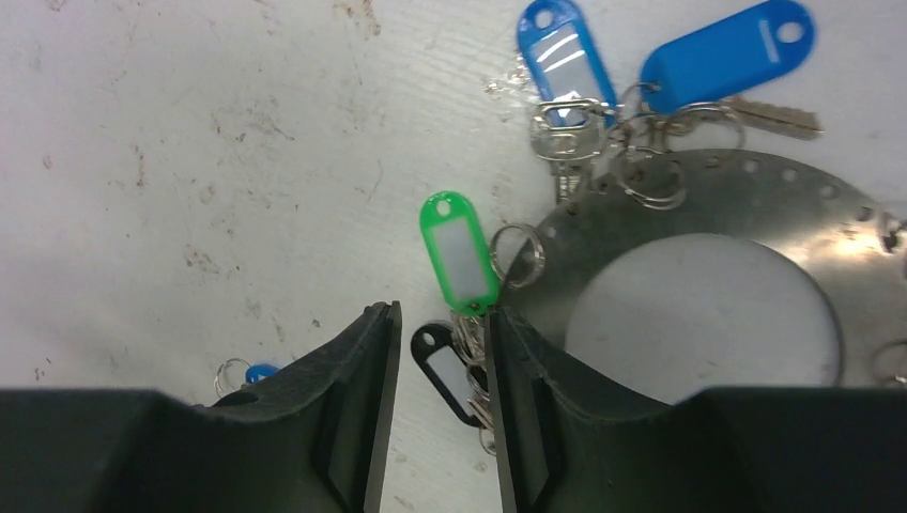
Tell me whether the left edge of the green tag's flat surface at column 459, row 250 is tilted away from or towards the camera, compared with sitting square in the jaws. Away from the camera.
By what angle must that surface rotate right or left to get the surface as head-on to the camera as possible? Turn it right by 17°.
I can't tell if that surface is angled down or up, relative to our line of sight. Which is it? Down.
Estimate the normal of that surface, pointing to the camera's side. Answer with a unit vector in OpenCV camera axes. [-0.29, 0.22, -0.93]
